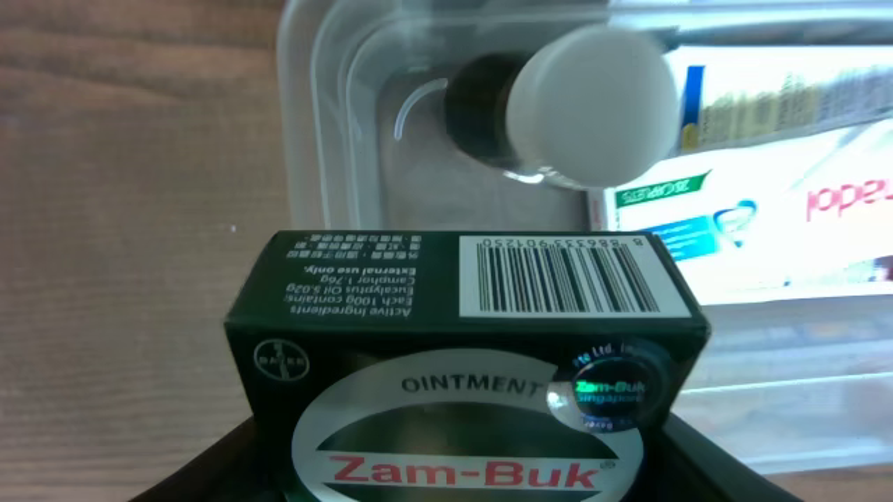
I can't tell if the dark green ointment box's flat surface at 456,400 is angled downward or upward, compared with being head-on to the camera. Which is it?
down
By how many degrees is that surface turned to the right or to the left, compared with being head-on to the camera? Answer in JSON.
{"direction": "none", "degrees": 0}
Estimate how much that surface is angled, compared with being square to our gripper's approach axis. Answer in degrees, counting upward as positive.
-2
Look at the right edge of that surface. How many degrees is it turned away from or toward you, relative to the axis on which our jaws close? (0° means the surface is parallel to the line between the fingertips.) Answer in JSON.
{"direction": "none", "degrees": 0}
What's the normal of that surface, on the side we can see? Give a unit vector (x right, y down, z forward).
(-0.01, 0.46, -0.89)
